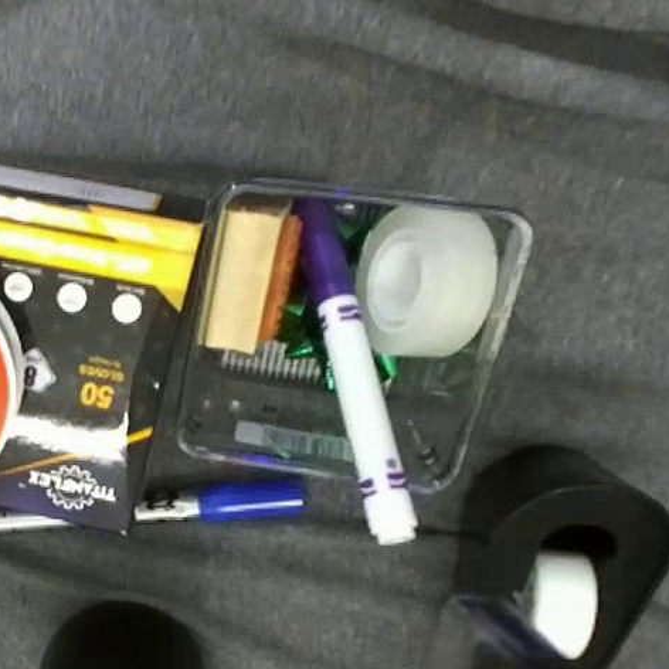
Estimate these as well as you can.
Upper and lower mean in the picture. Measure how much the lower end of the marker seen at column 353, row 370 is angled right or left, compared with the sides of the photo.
15 degrees right
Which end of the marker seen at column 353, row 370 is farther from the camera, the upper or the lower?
upper
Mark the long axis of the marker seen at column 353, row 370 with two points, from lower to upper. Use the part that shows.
column 399, row 543 and column 305, row 196
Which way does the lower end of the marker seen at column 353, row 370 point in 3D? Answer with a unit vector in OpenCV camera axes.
x=0.25, y=0.88, z=-0.40
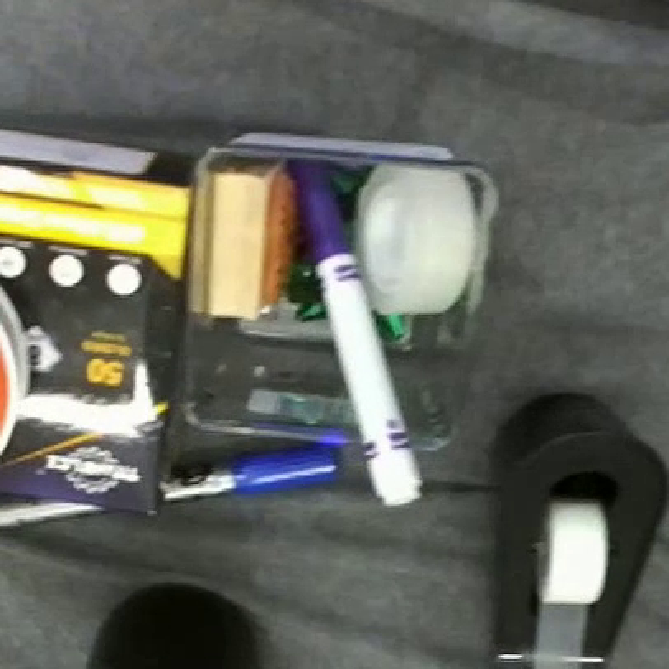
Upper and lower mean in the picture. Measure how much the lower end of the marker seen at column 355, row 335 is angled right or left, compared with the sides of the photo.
16 degrees right
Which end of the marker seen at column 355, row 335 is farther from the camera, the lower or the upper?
upper
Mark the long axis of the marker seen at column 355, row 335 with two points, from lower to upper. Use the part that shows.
column 402, row 504 and column 305, row 156
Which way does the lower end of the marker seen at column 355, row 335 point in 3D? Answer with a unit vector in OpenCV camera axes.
x=0.26, y=0.89, z=-0.37
